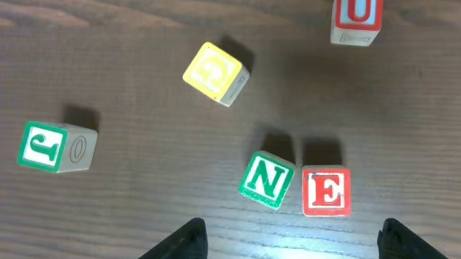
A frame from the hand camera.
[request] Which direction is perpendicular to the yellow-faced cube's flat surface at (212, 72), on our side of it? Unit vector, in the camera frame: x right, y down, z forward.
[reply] [-0.24, -0.04, -0.97]
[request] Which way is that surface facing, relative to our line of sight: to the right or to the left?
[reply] left
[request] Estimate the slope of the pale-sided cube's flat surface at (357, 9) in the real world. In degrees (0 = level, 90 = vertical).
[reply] 1°
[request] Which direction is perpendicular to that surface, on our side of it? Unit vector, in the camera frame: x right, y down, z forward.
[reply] [-0.25, -0.02, -0.97]
